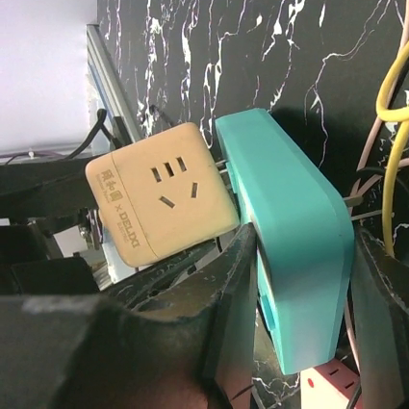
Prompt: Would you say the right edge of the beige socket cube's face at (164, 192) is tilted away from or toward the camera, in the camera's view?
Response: toward

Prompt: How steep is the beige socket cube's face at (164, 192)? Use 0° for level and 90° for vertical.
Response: 65°

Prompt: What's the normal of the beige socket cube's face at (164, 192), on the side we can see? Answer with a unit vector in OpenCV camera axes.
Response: x=-0.09, y=-0.06, z=-0.99

